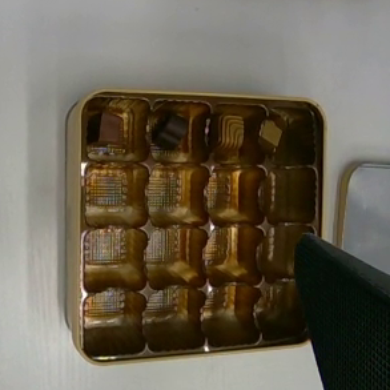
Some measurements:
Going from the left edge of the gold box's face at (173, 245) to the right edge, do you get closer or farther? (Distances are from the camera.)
farther
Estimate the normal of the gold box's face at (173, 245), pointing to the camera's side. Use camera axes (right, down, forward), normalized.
[0.28, -0.03, -0.96]
